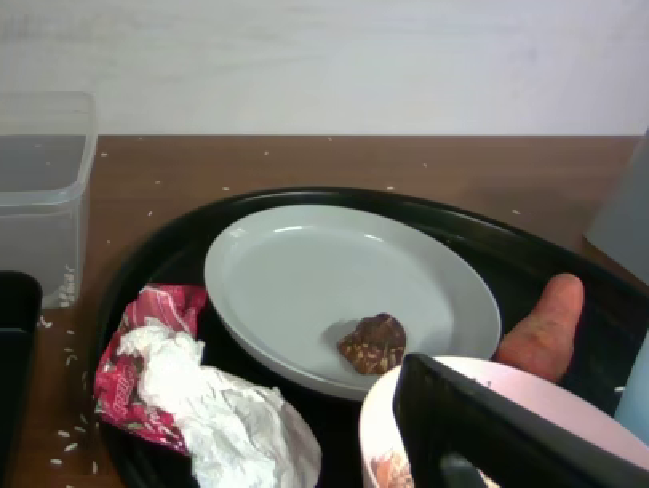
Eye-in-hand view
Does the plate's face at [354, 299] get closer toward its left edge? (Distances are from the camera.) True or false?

True

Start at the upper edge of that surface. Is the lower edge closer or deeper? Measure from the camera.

Closer

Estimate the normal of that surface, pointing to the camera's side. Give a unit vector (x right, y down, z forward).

(0.16, -0.81, -0.56)

